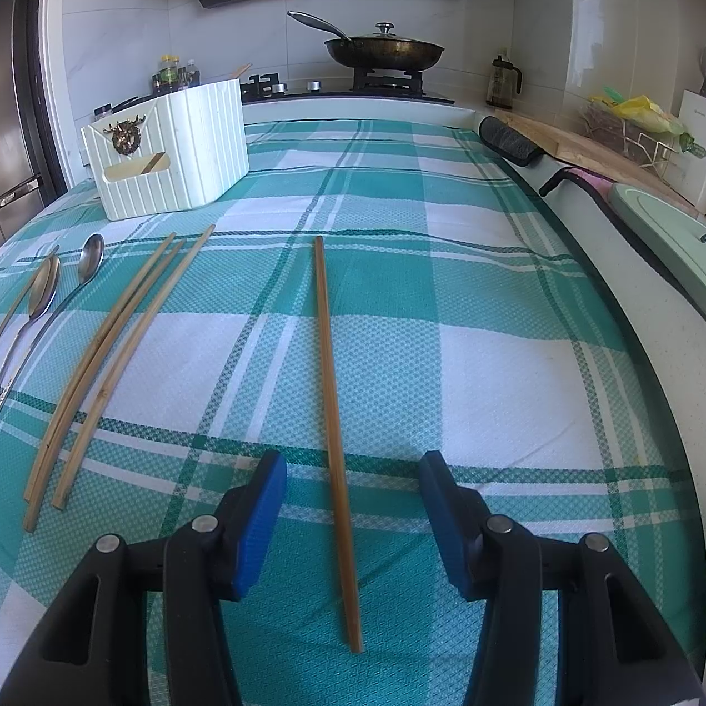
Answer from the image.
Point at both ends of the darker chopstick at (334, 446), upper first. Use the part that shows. (318, 236) and (357, 653)
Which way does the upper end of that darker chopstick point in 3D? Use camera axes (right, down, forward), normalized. (-0.11, -0.73, 0.67)
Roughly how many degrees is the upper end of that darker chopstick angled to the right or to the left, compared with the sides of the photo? to the left by 5°
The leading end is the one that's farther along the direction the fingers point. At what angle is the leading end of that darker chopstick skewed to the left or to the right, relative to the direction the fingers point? to the left by 8°
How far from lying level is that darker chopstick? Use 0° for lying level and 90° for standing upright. 1°
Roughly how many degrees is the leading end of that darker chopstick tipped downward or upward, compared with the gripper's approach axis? upward by 35°
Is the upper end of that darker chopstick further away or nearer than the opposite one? further away
